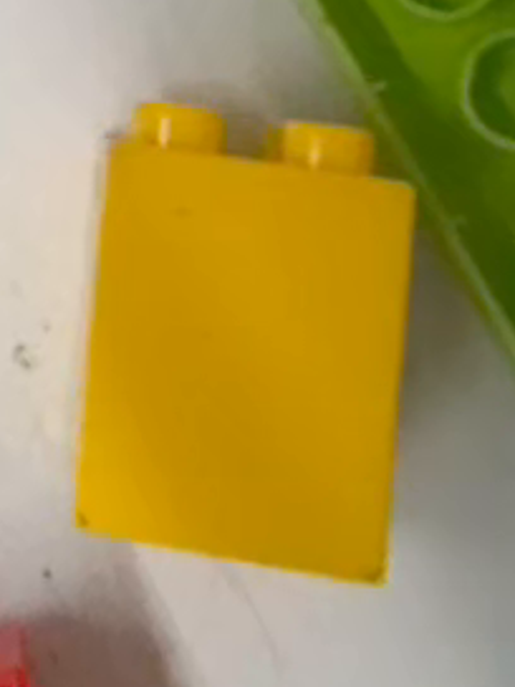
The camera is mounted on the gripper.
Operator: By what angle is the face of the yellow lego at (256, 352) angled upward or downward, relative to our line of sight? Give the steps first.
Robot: Normal (right, down, forward): [0.12, 0.11, -0.99]
Result: down by 7°
